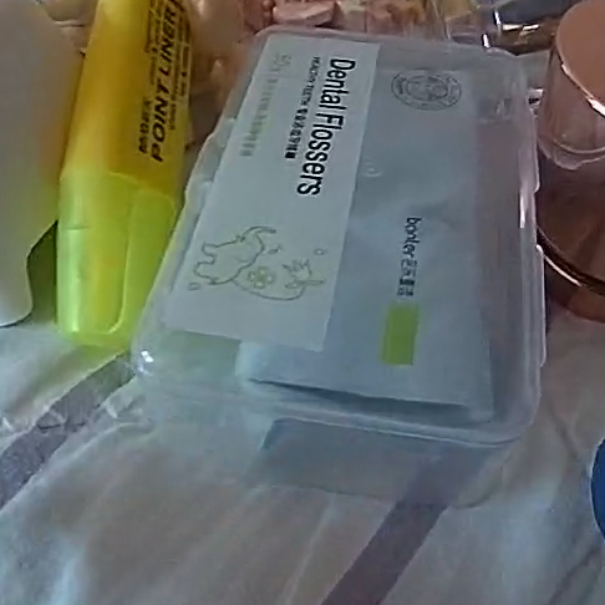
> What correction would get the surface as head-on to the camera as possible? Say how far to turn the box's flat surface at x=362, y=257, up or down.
Turn it 40° down
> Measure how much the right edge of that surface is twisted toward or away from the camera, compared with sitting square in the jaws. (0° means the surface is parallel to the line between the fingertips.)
1° away from the camera
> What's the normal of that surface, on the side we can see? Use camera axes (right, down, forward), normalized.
(0.06, -0.59, -0.81)
